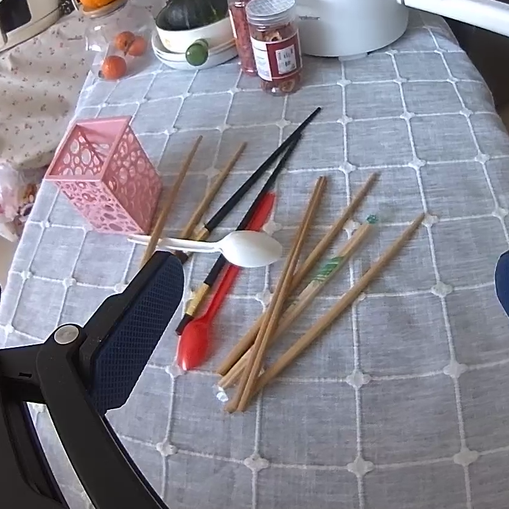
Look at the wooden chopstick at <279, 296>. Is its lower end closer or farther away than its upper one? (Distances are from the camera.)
Closer.
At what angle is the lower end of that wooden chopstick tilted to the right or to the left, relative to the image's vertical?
To the left by 20°.
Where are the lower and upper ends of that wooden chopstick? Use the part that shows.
<236, 414> and <323, 176>
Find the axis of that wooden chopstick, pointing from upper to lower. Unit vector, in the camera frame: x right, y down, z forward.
[-0.37, 0.84, -0.39]
